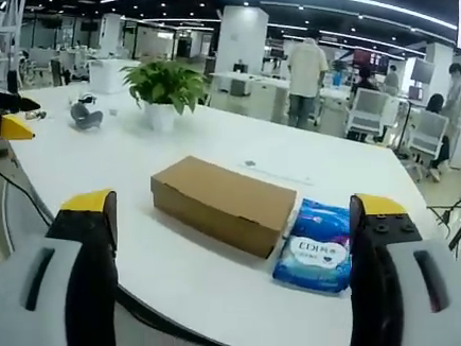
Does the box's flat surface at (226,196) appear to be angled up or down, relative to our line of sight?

up

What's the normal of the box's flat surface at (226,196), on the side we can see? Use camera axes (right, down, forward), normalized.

[0.13, -0.86, -0.50]

